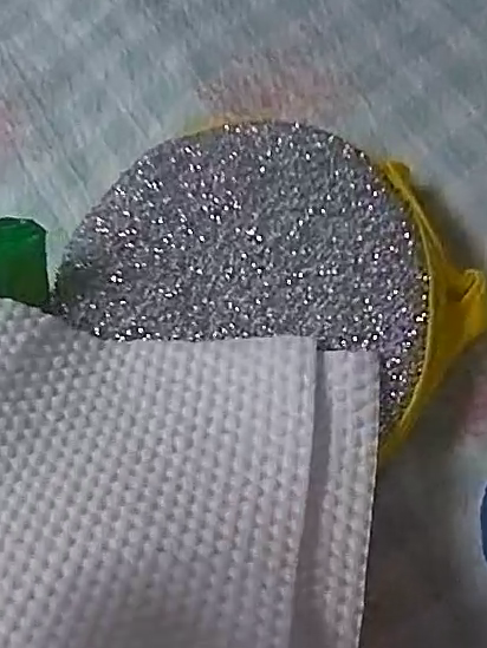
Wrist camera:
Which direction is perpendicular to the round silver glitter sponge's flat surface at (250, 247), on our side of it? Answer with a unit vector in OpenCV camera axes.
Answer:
[-0.30, -0.13, -0.94]
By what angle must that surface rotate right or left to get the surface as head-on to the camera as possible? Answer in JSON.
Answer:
{"turn": "right", "degrees": 18}
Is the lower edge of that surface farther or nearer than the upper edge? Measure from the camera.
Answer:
nearer
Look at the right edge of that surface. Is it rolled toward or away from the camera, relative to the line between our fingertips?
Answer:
toward
